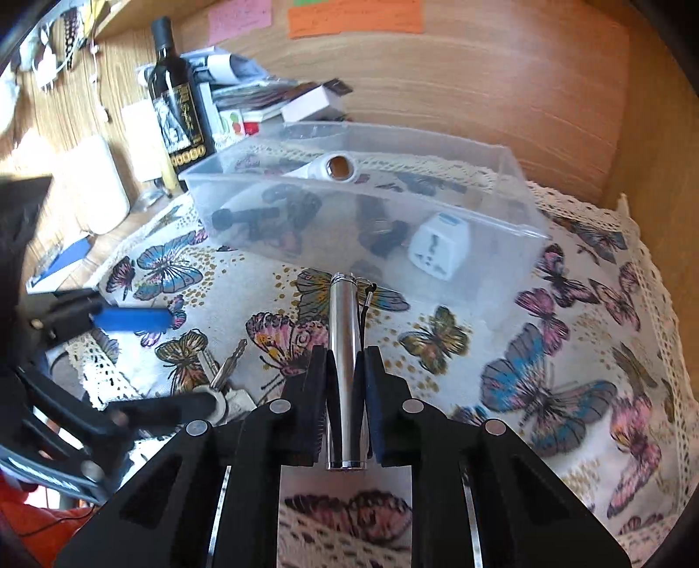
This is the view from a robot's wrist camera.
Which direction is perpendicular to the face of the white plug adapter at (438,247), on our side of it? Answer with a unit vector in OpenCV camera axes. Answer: x=-0.39, y=0.73, z=-0.56
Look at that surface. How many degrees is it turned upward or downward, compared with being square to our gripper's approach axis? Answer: 39° downward
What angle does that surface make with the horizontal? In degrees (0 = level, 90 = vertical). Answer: 86°
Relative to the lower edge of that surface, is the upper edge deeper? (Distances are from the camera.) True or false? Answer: False
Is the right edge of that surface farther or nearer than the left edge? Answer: Nearer
